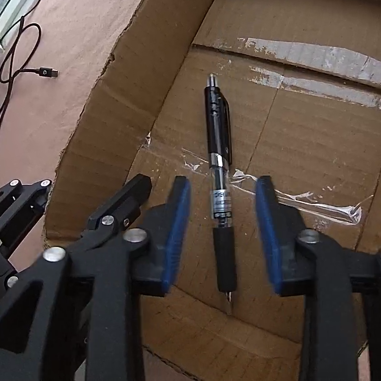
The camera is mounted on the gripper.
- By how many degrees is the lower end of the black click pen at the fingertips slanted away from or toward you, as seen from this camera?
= Toward by 8 deg
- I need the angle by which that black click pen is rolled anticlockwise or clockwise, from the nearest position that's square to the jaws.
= Anticlockwise by 4 deg
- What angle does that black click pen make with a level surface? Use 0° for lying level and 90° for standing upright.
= 0 deg
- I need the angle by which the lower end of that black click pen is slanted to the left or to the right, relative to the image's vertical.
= Right by 3 deg
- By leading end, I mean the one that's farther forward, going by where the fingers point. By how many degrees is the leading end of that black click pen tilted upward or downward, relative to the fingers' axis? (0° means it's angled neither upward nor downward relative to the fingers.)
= Up by 53 deg
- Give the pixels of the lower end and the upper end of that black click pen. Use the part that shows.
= x=227, y=303 and x=215, y=74
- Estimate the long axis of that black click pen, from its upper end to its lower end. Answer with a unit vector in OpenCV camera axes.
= x=0.02, y=0.99, z=-0.11
